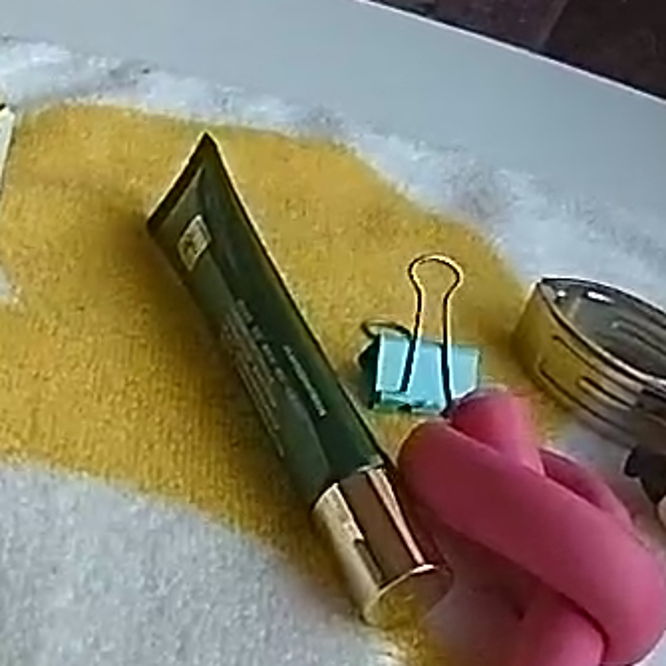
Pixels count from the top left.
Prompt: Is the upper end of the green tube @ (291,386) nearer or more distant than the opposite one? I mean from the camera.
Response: More distant.

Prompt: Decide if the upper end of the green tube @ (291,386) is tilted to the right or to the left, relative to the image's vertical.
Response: Left.

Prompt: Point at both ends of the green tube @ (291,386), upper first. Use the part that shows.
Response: (167,157) and (413,618)

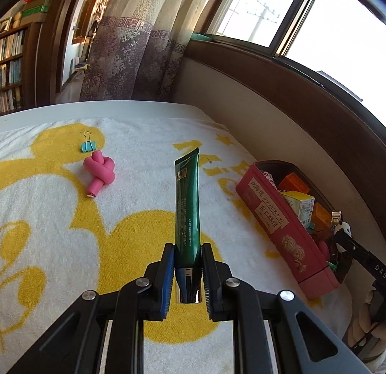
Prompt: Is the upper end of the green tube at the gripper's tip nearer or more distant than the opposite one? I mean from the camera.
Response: More distant.

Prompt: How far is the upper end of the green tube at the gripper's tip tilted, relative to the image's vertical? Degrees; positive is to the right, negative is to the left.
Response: -1

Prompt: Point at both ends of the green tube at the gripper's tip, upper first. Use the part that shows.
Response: (185,148) and (189,303)

